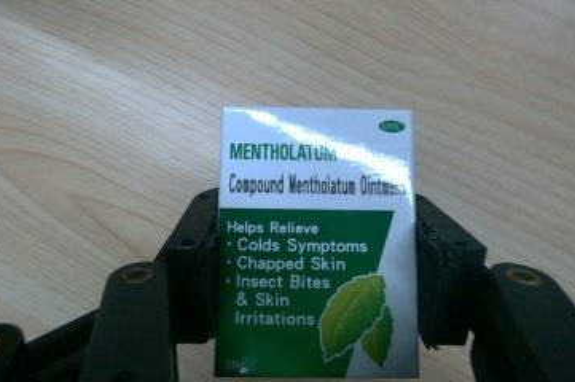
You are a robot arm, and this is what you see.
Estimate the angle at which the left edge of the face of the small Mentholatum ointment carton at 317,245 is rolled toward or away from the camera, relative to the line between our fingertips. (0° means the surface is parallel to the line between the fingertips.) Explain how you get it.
Normal (right, down, forward): (0.04, -0.13, -0.99)
Line between the fingertips: (1.00, 0.01, 0.04)
Result: 0°

